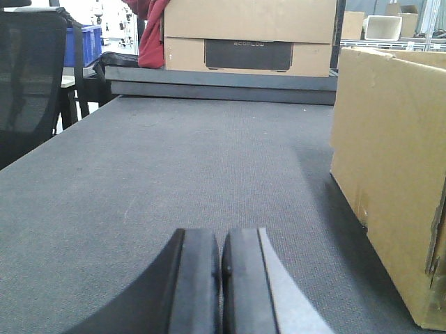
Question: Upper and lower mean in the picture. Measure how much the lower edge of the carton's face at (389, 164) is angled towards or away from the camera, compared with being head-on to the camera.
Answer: 2 deg away from the camera

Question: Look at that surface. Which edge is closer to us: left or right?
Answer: the right edge

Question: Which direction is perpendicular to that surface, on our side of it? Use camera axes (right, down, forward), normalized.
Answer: x=-1.00, y=0.01, z=0.06

